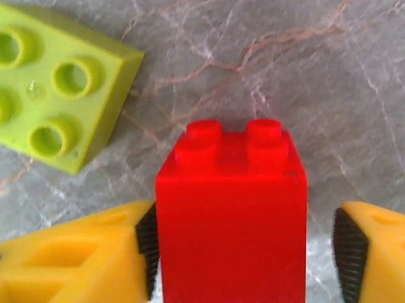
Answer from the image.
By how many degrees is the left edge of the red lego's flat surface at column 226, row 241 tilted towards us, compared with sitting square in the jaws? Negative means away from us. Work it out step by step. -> Normal (right, down, forward): (-0.11, 0.33, -0.94)
Line between the fingertips: (0.99, 0.00, -0.14)
Result: 1
